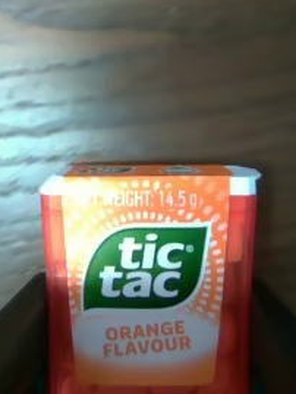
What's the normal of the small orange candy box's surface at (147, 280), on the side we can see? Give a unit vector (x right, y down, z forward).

x=0.04, y=0.21, z=-0.98

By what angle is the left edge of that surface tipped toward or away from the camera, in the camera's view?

Toward by 2 degrees.

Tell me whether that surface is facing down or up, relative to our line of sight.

Down.

